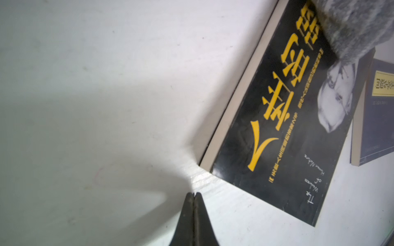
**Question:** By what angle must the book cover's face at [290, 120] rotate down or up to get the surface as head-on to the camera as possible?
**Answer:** Turn it up by 5 degrees.

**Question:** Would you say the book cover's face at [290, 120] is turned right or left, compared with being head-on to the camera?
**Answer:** Right.

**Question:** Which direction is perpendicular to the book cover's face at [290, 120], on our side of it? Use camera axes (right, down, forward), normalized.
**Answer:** (0.41, 0.06, -0.91)

